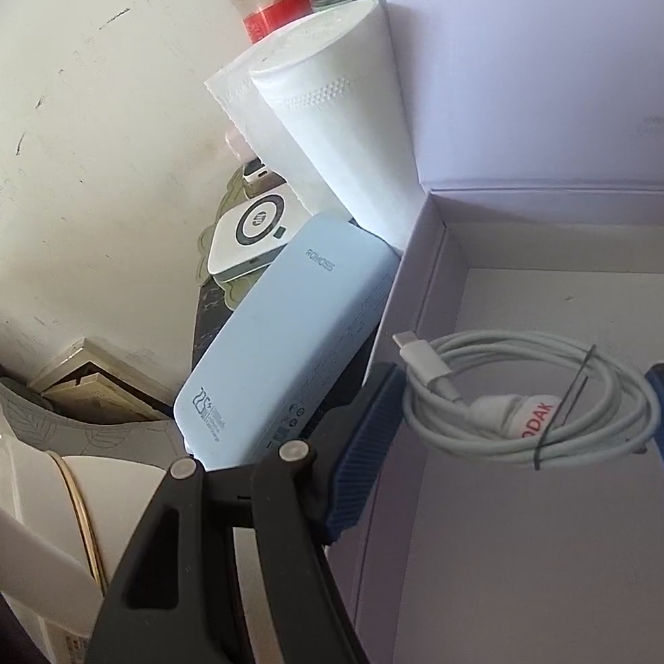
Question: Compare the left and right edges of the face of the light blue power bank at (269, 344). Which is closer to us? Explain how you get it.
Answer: Normal (right, down, forward): [-0.50, -0.41, -0.76]
Result: right

